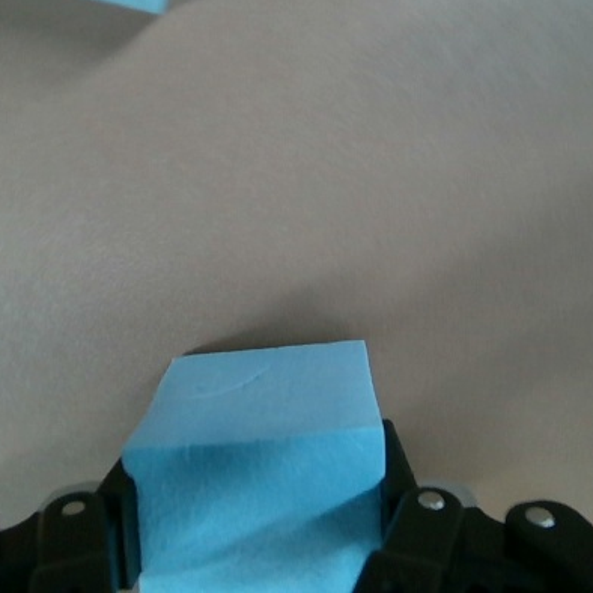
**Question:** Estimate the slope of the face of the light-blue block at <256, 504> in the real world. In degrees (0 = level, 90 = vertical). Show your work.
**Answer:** Normal (right, down, forward): [-0.02, 0.20, -0.98]
Up: [-0.01, 0.20, -0.98]
Result: 1 deg

